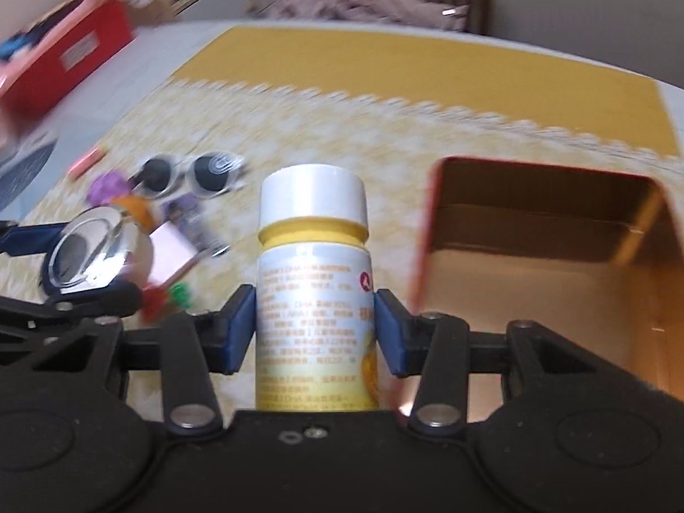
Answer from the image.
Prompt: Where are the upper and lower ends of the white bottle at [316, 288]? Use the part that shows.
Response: [313, 164] and [319, 411]

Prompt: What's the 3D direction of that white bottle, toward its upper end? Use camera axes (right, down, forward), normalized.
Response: x=-0.05, y=-0.93, z=0.36

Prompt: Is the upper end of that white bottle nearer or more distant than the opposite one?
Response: More distant

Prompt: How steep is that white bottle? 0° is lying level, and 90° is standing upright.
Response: 14°

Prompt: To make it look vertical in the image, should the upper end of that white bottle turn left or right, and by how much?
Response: Turn it 1° right

